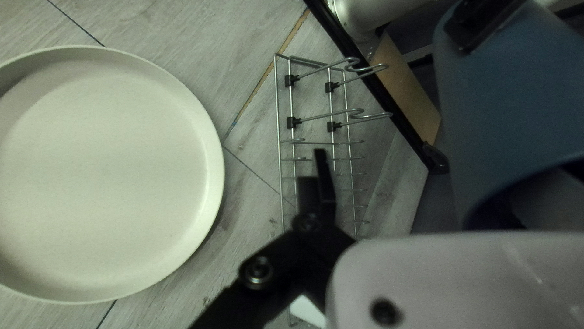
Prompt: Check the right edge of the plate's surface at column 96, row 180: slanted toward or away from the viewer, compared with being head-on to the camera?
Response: Away from the viewer.

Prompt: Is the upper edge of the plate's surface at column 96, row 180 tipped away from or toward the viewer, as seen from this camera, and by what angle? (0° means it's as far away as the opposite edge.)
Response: Away from the viewer by 2°.

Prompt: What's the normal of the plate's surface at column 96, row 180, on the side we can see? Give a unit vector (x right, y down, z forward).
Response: x=0.64, y=-0.08, z=-0.77

